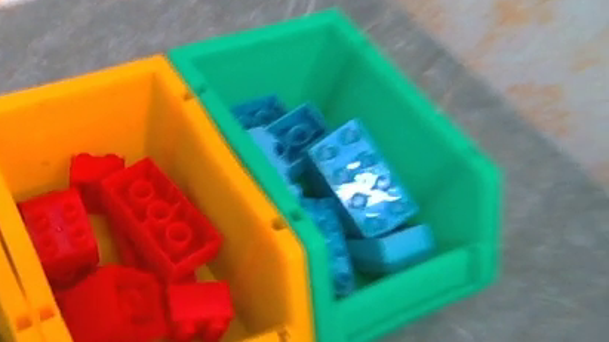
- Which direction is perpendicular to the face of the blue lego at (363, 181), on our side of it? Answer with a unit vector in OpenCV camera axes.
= x=0.25, y=-0.03, z=-0.97
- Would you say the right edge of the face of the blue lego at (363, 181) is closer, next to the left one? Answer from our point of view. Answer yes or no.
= no
